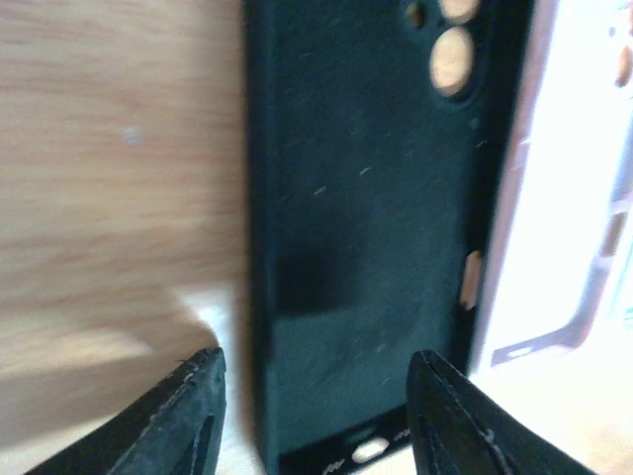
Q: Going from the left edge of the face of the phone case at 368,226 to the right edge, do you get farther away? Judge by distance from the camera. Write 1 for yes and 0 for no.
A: 1
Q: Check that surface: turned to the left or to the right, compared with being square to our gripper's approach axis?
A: To the right
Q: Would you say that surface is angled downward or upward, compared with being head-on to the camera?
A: Downward
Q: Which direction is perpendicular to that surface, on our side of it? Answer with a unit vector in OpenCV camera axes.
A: (0.47, 0.28, -0.84)
